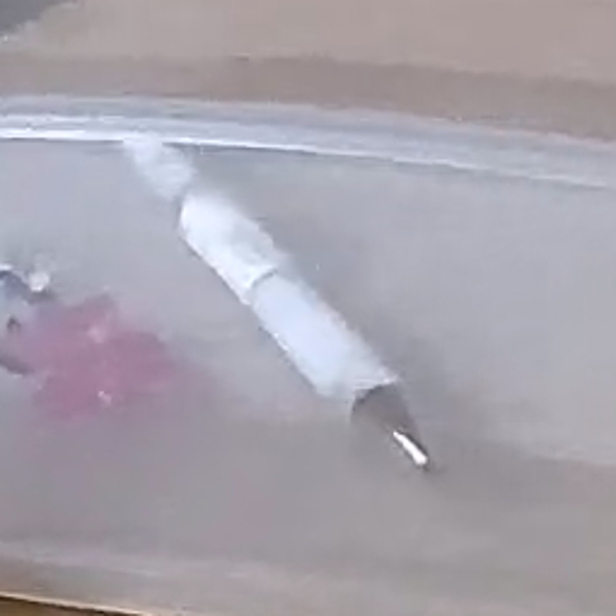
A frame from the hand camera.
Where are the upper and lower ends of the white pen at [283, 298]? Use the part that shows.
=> [130, 135] and [432, 466]
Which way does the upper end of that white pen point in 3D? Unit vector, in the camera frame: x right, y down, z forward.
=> [-0.62, -0.72, -0.31]
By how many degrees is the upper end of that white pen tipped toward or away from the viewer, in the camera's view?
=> 18 degrees toward
